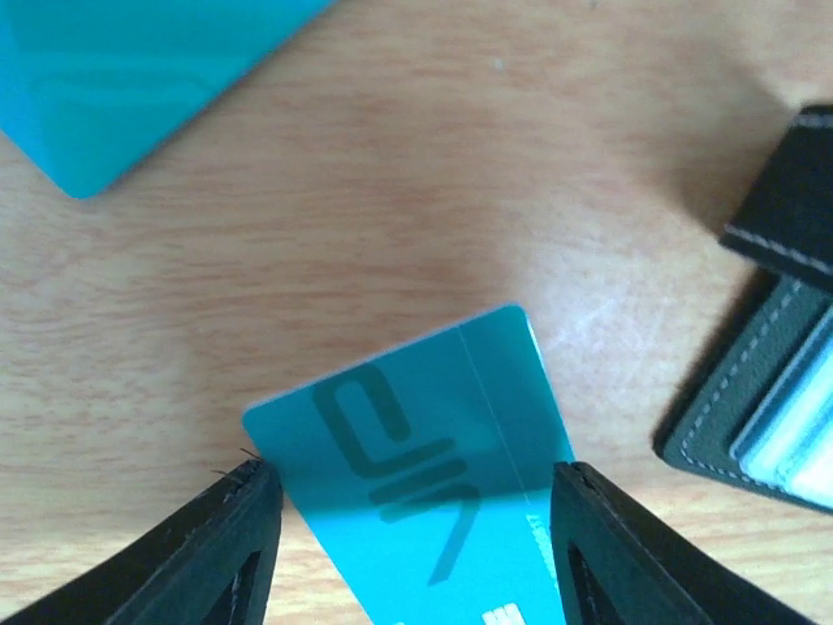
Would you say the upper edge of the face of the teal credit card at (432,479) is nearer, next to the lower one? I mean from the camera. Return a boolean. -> True
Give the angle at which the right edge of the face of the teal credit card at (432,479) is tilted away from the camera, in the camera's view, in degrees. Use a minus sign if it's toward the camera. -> 7
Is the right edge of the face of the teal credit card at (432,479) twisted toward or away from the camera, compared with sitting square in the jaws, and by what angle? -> Away from the camera by 5°.
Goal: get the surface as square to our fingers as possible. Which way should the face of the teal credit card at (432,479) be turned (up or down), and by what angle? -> Turn it down by 5°.
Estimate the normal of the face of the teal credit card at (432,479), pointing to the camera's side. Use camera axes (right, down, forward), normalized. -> x=0.07, y=0.37, z=-0.93
